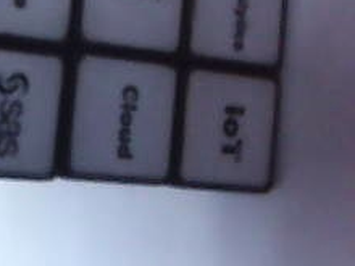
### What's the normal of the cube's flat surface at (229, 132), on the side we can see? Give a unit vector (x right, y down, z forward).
[0.66, 0.10, -0.75]

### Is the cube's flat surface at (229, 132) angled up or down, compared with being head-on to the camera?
Down

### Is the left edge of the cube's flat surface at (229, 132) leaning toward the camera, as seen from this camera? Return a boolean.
True

